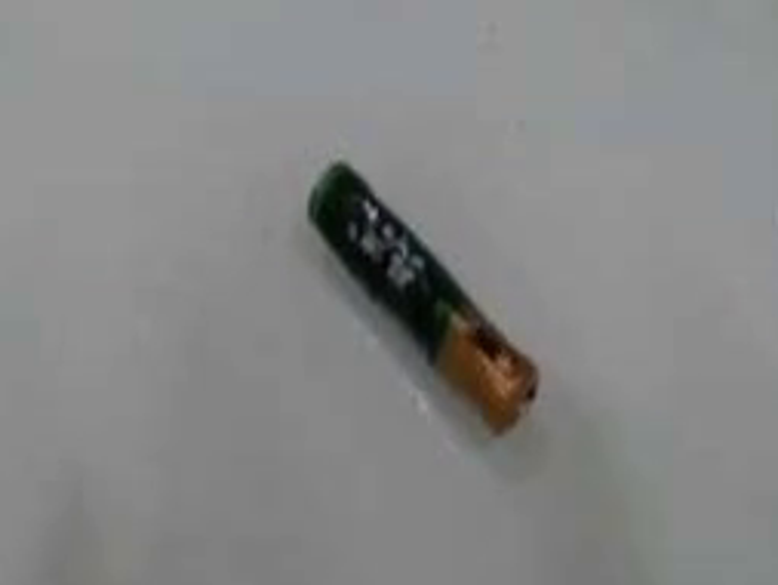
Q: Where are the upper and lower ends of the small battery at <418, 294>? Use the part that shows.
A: <317, 182> and <523, 410>
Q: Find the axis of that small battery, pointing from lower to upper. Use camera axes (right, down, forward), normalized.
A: x=-0.72, y=-0.61, z=0.33
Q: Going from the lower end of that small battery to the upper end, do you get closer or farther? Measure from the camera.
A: Farther.
